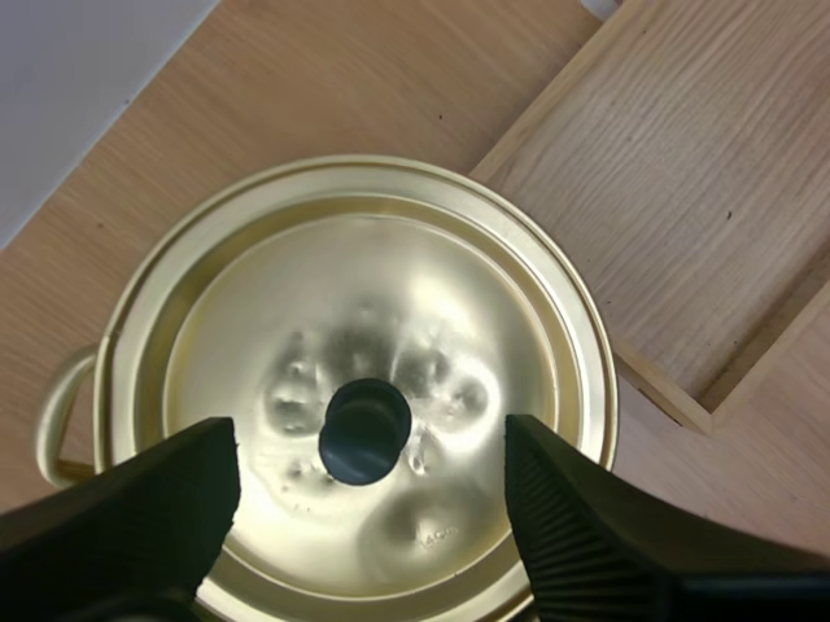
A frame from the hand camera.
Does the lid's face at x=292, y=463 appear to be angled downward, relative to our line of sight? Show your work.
Normal (right, down, forward): (0.00, 0.17, -0.99)
Result: yes
